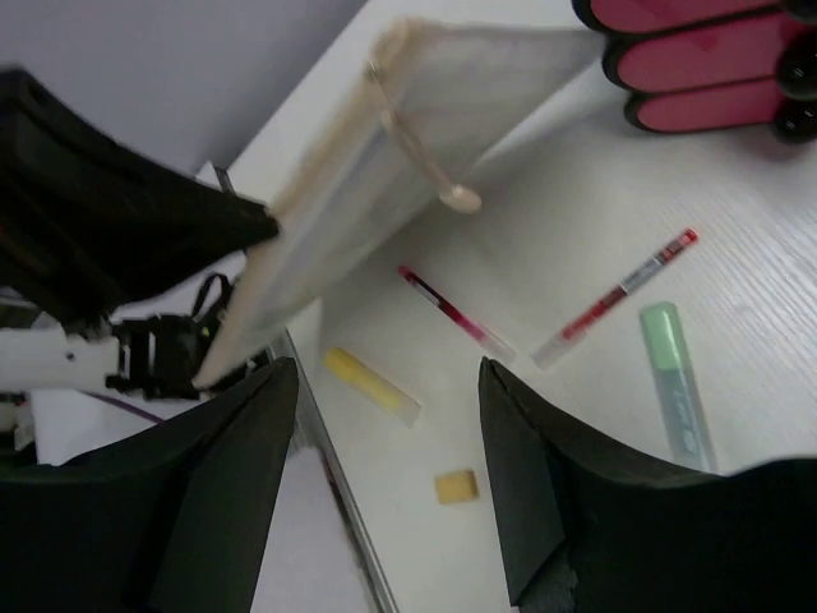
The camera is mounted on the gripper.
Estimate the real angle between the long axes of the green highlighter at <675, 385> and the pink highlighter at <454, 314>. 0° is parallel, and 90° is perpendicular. 41°
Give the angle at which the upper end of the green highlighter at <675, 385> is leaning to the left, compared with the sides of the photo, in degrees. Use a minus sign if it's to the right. 15
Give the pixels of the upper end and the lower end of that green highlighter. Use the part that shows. <654, 304> and <698, 473>
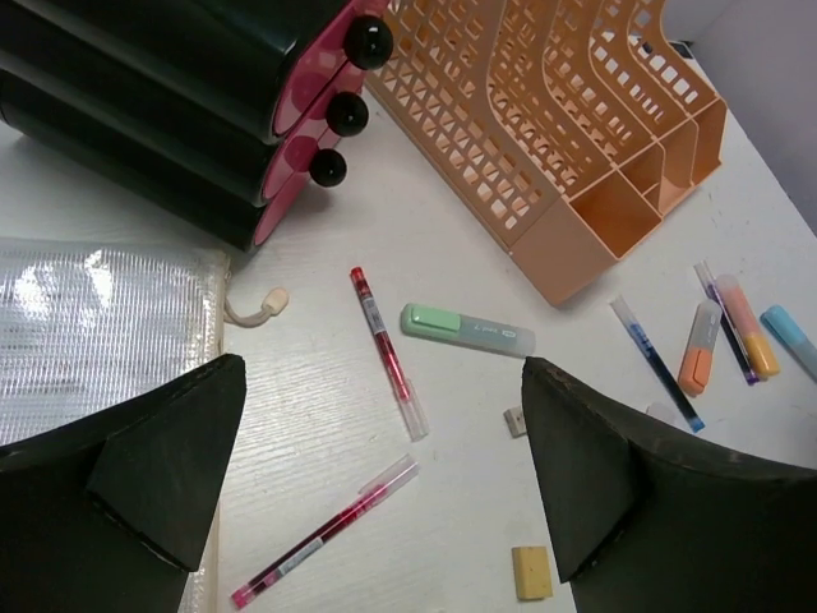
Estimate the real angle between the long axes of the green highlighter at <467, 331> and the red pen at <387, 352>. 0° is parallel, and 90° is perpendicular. 63°
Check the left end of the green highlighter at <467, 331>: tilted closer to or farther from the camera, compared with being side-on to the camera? closer
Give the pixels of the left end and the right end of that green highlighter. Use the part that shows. <400, 317> and <535, 346>
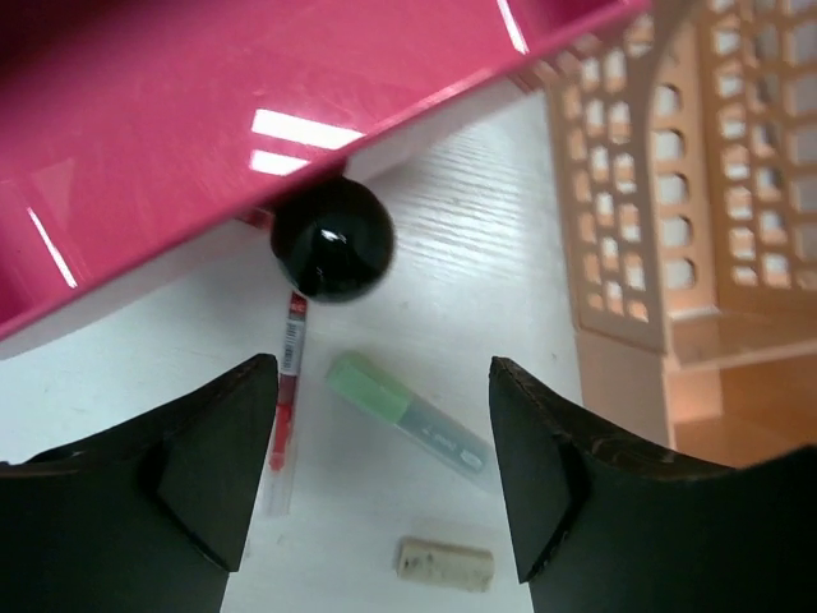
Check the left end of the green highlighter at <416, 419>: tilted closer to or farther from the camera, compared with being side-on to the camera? closer
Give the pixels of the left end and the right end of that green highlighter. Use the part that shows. <335, 361> and <501, 481>
